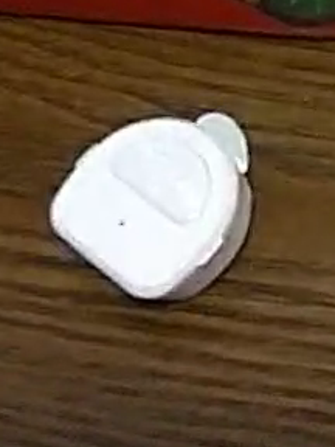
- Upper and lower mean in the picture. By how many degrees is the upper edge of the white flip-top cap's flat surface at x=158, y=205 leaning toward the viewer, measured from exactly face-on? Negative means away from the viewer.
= -25
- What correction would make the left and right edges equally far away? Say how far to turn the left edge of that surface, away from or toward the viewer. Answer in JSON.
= {"turn": "toward", "degrees": 14}
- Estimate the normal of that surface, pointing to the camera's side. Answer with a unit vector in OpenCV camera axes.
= [-0.21, -0.40, -0.89]
